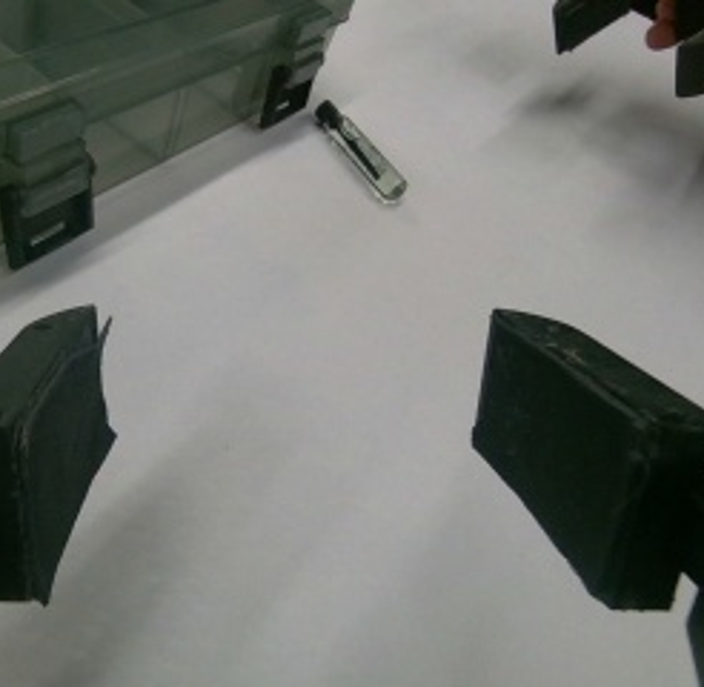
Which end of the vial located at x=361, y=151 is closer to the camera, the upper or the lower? The lower end
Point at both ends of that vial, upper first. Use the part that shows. x=320, y=105 and x=401, y=197
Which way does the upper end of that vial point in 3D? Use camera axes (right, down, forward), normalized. x=-0.56, y=-0.78, z=0.28
